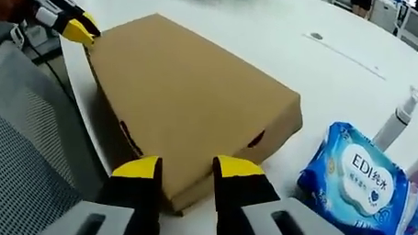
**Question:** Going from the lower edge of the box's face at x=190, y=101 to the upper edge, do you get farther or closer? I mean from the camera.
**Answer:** Farther

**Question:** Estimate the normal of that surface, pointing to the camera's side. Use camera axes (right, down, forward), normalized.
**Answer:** [0.03, -0.62, -0.78]

